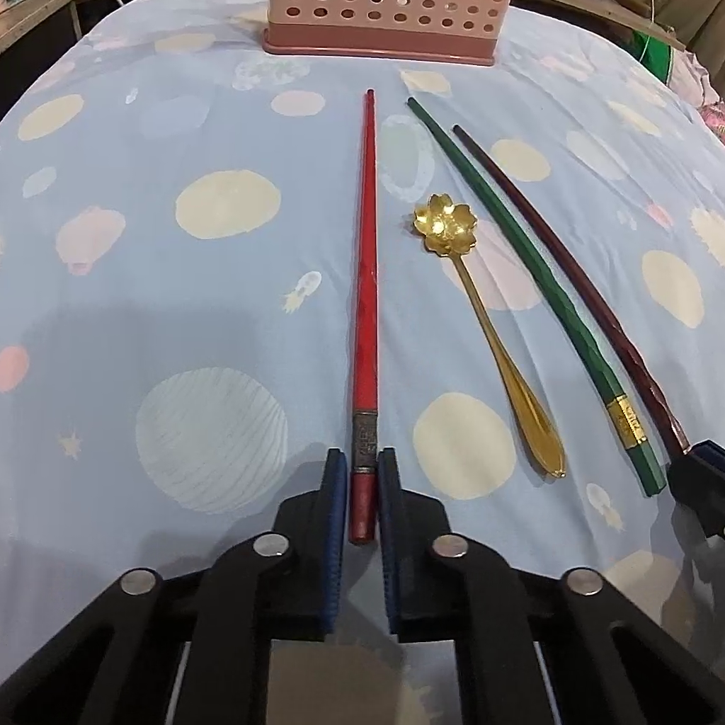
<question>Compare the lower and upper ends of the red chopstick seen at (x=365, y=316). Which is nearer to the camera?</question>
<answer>the lower end</answer>
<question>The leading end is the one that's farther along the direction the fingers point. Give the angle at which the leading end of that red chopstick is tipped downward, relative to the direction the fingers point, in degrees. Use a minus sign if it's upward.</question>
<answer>-45</answer>
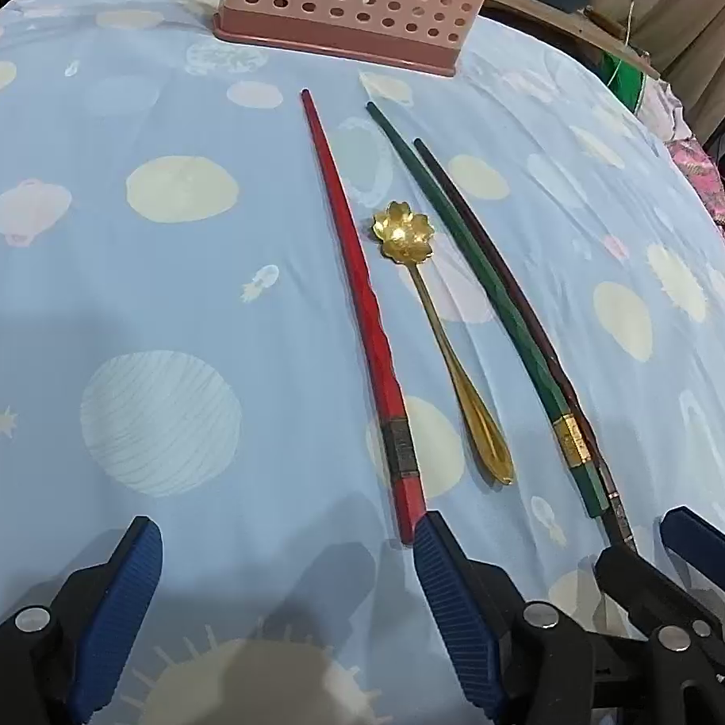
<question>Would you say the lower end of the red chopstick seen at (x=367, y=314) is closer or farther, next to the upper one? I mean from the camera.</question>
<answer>closer</answer>
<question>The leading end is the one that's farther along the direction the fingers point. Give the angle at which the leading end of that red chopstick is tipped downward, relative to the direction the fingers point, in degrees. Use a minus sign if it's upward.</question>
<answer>-48</answer>
